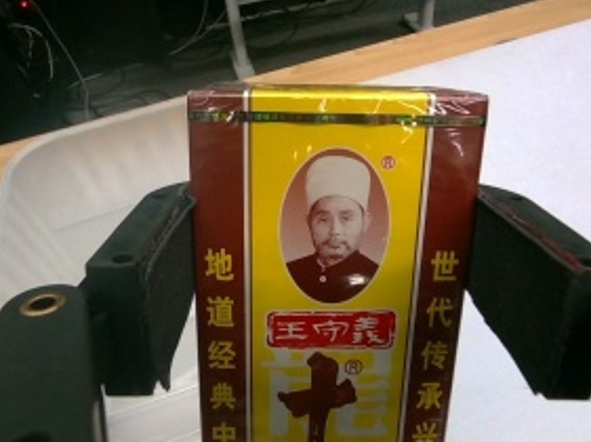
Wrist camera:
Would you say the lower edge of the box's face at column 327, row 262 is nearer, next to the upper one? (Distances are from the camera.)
no

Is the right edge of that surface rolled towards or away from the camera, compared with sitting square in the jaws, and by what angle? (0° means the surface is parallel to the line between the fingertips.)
0°

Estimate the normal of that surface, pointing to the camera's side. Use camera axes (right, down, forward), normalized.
(0.01, 0.26, -0.97)

